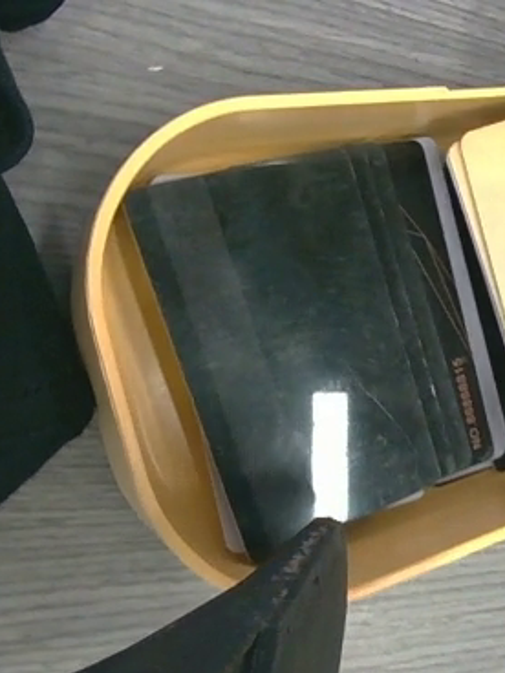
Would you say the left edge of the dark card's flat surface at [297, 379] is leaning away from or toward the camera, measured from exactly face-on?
Toward the camera

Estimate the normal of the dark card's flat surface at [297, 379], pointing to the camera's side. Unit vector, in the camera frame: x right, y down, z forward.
x=0.20, y=-0.02, z=-0.98

